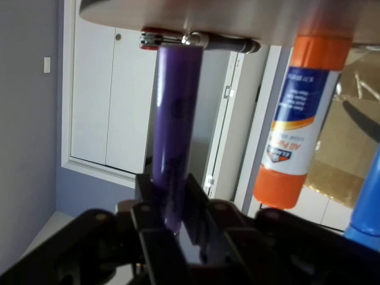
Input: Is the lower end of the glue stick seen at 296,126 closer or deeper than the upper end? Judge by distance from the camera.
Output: deeper
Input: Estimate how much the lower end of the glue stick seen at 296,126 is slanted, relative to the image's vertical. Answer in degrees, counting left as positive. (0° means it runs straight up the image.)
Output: 18
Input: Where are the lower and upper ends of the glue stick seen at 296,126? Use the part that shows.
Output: 271,206 and 325,37
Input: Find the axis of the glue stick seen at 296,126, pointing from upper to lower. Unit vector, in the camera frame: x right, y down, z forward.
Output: (-0.17, 0.94, 0.30)
